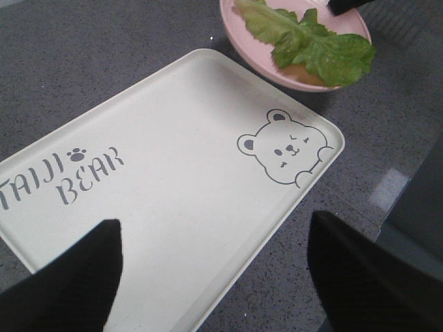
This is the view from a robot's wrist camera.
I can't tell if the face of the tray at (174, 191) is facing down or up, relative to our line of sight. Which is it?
Up.

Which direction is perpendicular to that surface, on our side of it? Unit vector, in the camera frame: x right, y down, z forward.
x=0.14, y=-0.57, z=-0.81

